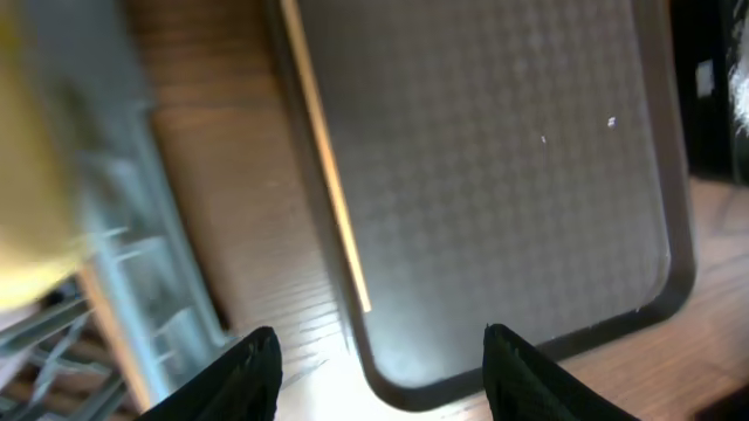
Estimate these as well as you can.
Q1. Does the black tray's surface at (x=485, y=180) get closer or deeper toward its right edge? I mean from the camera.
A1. Deeper.

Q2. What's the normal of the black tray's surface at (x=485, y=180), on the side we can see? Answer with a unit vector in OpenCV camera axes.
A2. x=0.20, y=0.07, z=-0.98

